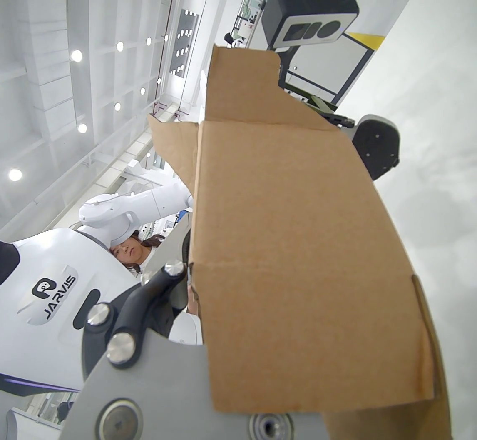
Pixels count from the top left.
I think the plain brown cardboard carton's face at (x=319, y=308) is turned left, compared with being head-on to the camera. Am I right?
No
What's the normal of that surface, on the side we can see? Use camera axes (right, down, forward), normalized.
(0.13, -0.45, -0.88)
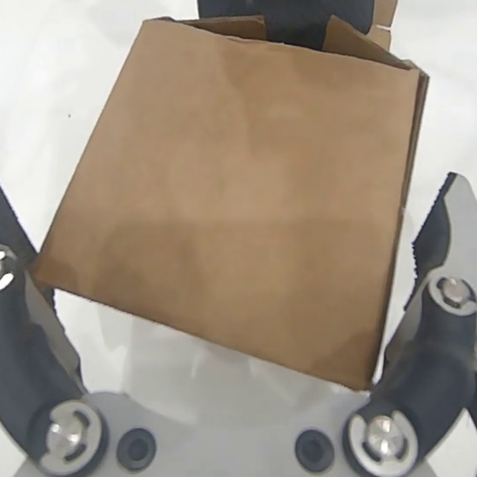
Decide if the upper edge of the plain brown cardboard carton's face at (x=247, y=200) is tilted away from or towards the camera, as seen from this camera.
Away
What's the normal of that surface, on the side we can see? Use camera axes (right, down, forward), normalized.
(-0.05, -0.16, -0.99)
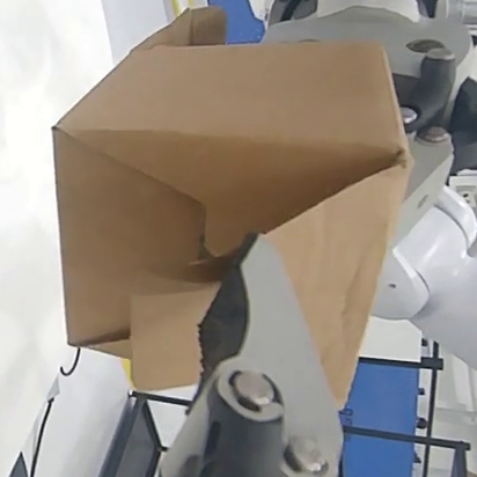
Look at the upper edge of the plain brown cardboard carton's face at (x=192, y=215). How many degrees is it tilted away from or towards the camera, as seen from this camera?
Towards by 31°
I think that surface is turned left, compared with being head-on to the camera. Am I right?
Yes
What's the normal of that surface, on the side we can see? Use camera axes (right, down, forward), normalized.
(-0.13, 0.53, -0.84)
